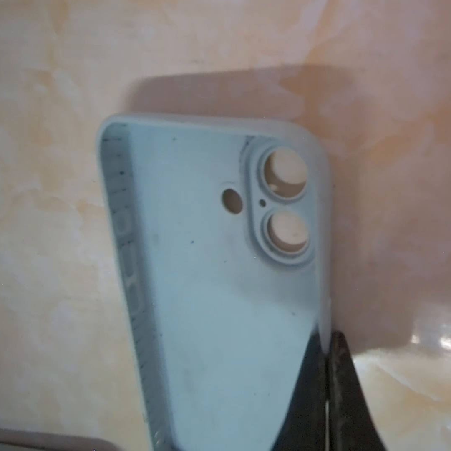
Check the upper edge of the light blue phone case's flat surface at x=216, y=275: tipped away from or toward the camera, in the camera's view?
Toward
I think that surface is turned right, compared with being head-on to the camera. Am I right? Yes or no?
No
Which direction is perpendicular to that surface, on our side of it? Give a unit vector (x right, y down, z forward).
[-0.54, 0.37, -0.76]
